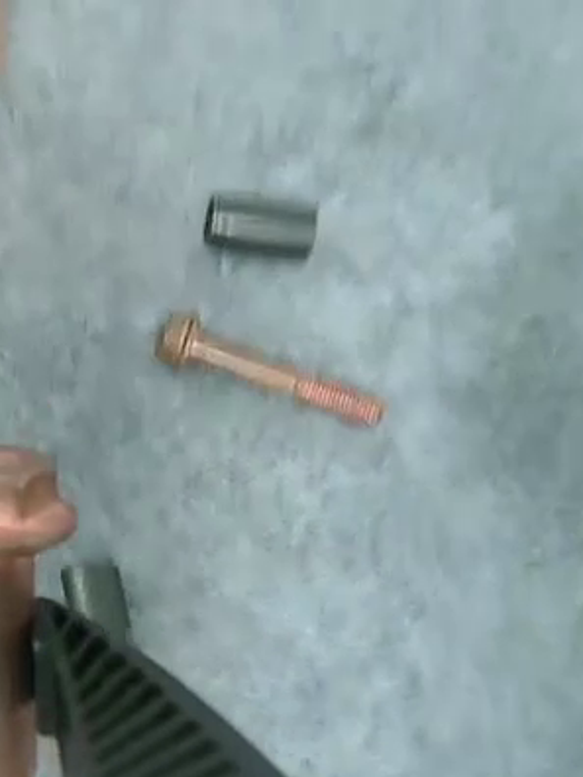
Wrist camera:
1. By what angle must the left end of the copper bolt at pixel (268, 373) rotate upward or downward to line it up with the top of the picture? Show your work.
Ends: left (160, 332); right (382, 416)
Result: turn it down by 21 deg
